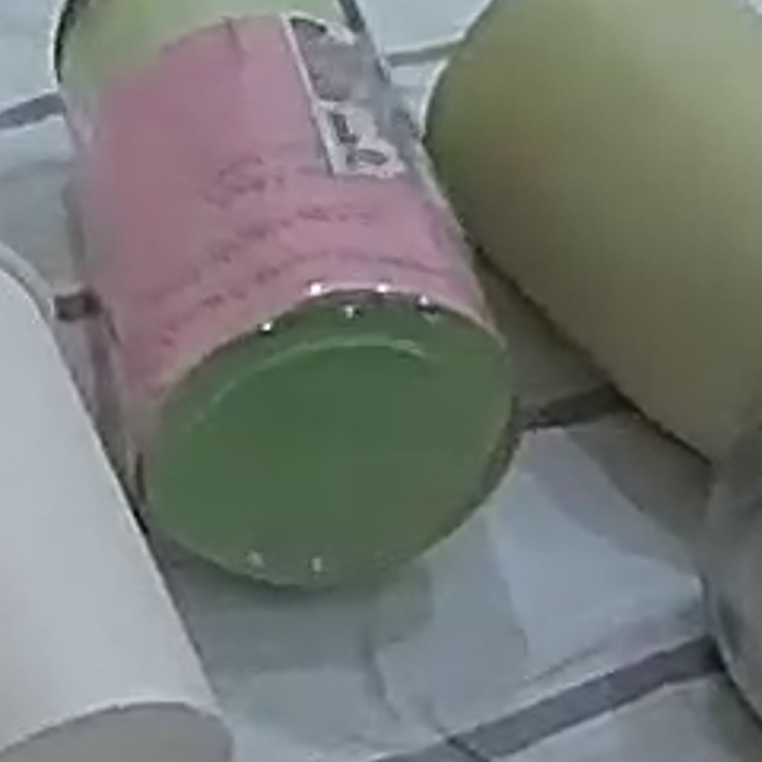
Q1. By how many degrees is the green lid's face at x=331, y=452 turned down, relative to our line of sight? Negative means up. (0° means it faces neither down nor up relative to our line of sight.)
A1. 39

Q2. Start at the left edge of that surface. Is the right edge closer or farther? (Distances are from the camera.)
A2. Farther.

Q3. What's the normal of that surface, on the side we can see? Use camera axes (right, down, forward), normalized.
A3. (0.28, 0.58, -0.76)

